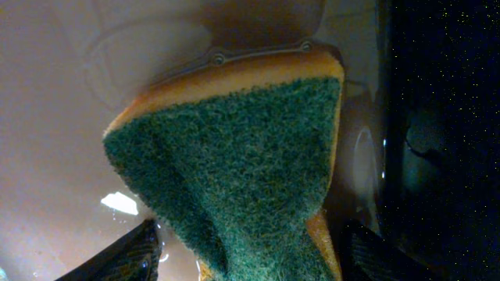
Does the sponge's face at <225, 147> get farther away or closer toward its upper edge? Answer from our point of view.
Closer
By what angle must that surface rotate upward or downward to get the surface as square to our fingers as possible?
Turn it 3° downward
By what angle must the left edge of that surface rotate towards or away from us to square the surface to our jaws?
Turn it 1° away from us
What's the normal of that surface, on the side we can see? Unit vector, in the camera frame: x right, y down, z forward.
x=0.01, y=0.40, z=-0.92
